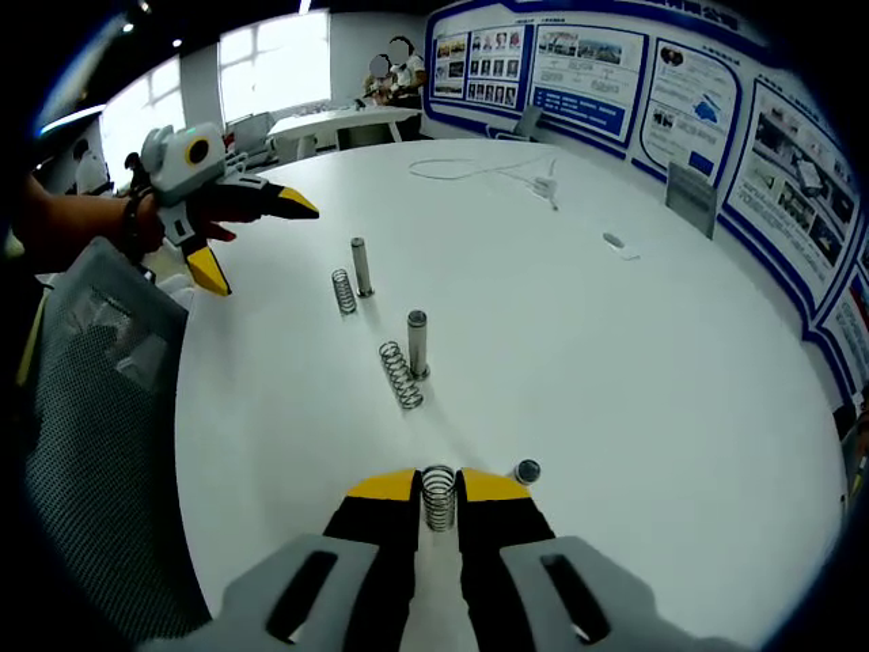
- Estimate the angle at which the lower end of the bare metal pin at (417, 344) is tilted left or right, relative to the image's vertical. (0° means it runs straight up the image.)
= right by 1°
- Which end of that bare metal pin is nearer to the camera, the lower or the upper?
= upper
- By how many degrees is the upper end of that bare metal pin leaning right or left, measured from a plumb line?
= 0°
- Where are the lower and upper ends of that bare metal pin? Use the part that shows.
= (418, 379) and (417, 310)
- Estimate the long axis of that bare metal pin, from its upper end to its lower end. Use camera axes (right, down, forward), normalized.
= [-0.03, 0.68, 0.73]
